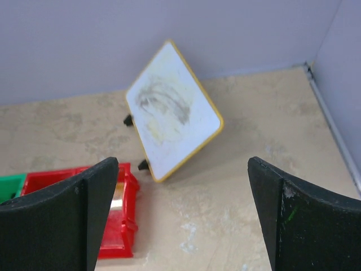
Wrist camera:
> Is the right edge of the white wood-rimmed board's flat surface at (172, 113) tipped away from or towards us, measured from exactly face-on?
Towards.
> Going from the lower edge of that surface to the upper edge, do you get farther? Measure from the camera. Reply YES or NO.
YES
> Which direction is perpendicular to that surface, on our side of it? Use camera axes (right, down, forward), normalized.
[-0.65, -0.16, -0.74]
